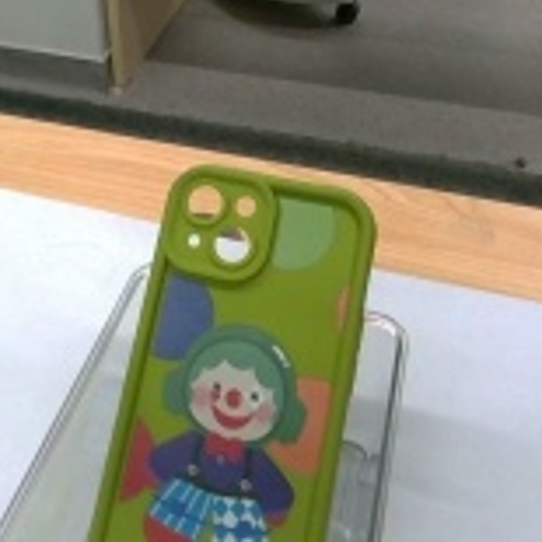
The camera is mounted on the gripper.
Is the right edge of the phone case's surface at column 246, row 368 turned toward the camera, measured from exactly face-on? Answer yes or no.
yes
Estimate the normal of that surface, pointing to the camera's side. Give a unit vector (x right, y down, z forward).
x=-0.12, y=-0.13, z=-0.99
